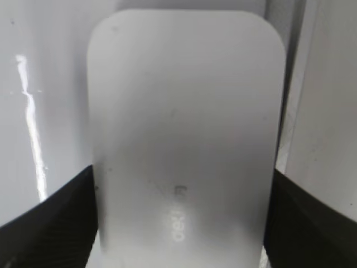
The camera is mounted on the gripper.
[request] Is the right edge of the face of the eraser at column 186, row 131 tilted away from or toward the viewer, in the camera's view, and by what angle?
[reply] 2 deg toward the viewer
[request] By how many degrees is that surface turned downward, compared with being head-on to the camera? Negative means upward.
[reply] 17
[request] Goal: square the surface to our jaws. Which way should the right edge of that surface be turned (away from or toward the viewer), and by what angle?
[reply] turn it 5 deg away from the viewer
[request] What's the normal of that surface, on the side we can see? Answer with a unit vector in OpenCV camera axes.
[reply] (-0.06, 0.30, -0.95)
